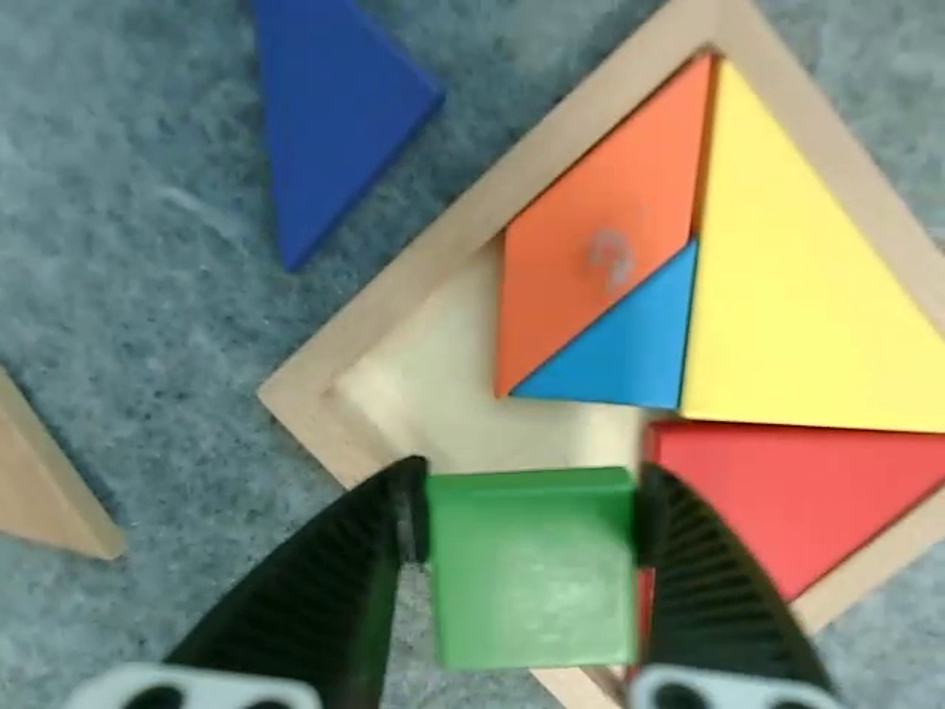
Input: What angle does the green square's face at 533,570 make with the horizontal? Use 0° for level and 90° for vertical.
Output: 3°.
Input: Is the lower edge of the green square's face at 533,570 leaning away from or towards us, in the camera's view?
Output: Away.
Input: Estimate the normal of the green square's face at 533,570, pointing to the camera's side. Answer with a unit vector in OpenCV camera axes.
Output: (-0.08, 0.18, -0.98)
